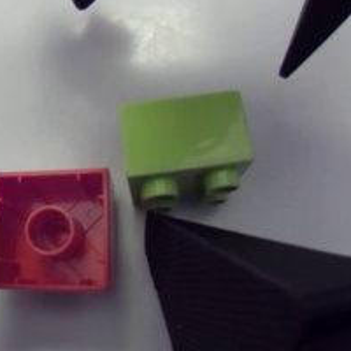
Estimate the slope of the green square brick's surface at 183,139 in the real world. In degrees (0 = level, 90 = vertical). 1 degree
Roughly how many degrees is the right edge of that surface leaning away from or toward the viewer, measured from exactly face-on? away from the viewer by 5 degrees
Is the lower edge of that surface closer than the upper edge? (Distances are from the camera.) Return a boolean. true
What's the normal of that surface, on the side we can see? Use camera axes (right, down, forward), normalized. (0.07, -0.24, -0.97)
